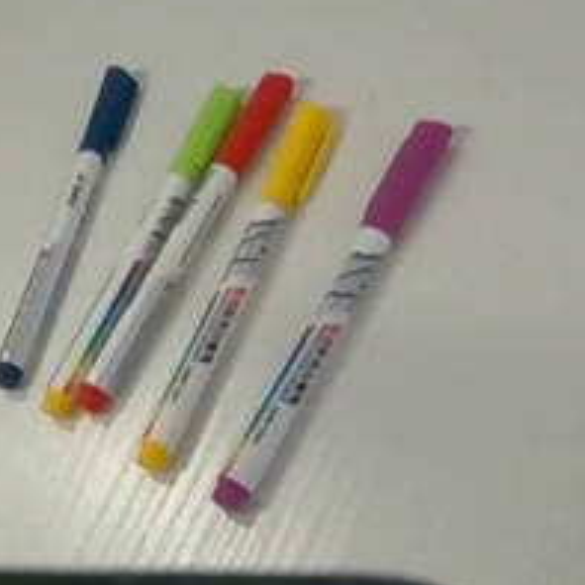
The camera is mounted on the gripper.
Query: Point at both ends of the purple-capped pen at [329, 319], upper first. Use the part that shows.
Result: [438, 121] and [224, 508]
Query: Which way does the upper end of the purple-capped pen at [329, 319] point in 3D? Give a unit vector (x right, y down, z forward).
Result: (0.44, -0.83, 0.35)
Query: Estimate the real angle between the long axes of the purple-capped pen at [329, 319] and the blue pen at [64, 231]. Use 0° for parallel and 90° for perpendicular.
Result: 11 deg
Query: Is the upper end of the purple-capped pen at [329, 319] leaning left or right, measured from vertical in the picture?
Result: Right
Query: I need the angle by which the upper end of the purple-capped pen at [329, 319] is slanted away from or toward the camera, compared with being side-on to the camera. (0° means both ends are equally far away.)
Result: 21 deg away
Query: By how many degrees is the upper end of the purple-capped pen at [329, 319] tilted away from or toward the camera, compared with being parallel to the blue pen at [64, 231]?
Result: 4 deg toward
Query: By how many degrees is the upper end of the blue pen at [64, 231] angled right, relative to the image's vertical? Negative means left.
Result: 21
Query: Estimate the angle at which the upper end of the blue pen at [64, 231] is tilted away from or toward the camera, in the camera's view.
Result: 24 deg away
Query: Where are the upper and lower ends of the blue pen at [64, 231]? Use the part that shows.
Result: [126, 70] and [3, 388]
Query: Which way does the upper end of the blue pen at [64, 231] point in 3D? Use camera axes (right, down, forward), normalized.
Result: (0.26, -0.87, 0.42)
